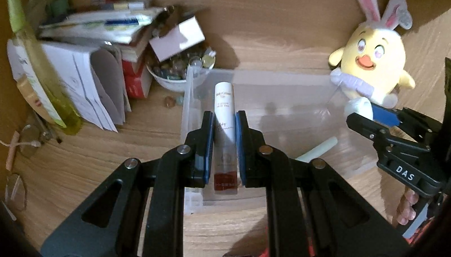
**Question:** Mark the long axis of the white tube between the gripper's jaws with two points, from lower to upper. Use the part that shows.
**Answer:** 226,194 and 225,82

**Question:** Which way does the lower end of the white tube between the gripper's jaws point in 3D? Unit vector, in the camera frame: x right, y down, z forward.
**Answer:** [0.01, 0.95, -0.32]

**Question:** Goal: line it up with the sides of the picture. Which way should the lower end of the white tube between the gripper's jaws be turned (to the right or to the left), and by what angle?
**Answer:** turn it 1 degree to the left

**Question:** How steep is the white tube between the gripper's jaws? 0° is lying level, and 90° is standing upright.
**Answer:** 13 degrees

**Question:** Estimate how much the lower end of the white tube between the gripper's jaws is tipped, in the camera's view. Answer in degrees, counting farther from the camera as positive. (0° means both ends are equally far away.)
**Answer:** -17

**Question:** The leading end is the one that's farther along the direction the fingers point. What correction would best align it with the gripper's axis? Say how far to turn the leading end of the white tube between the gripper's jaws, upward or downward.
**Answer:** turn it 38 degrees downward

